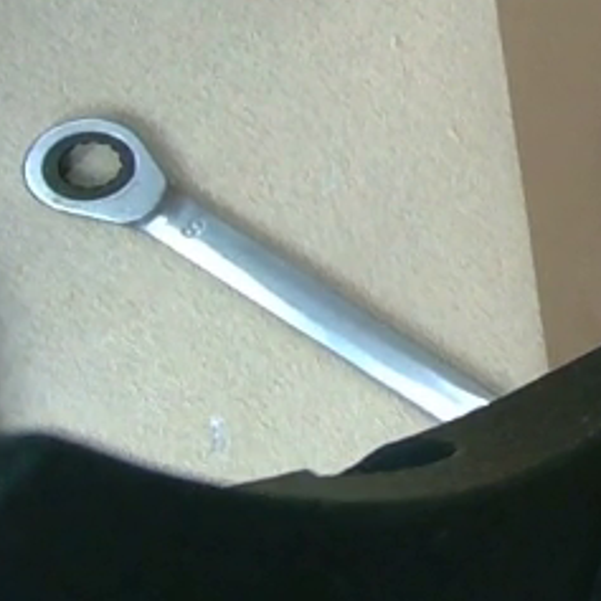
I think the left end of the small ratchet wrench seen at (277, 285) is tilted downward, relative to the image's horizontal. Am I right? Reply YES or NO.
NO

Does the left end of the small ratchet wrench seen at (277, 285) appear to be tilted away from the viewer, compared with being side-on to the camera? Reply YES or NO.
NO

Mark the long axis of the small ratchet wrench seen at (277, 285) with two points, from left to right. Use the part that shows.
(41, 136) and (478, 414)

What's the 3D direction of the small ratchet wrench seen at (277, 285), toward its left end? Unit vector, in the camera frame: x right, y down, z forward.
[-0.77, -0.61, -0.17]

